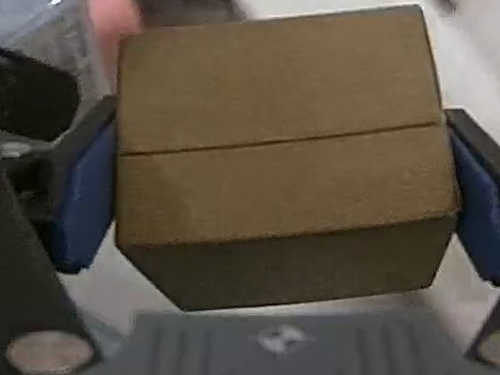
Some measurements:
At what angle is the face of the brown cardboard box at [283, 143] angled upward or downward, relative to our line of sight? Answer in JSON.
{"direction": "up", "degrees": 26}
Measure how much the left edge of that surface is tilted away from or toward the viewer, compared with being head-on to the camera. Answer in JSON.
{"direction": "away", "degrees": 4}
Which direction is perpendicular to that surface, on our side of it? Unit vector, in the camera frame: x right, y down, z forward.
(-0.10, -0.38, -0.92)
